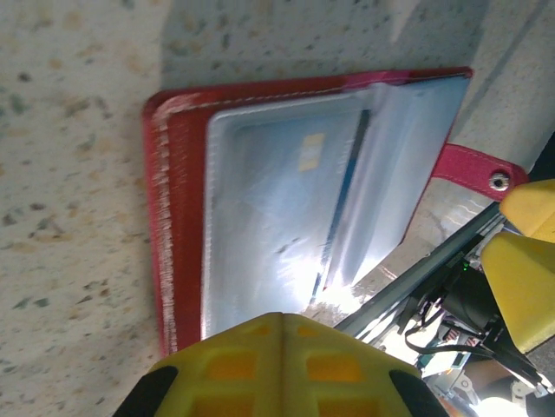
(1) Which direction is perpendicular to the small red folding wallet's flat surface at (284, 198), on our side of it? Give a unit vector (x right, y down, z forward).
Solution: x=0.65, y=0.47, z=-0.60
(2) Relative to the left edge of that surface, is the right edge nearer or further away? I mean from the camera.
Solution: further away
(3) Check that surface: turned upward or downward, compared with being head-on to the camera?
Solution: downward
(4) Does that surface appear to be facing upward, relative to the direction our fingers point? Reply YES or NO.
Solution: NO
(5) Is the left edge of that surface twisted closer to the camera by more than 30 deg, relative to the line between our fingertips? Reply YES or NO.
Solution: YES
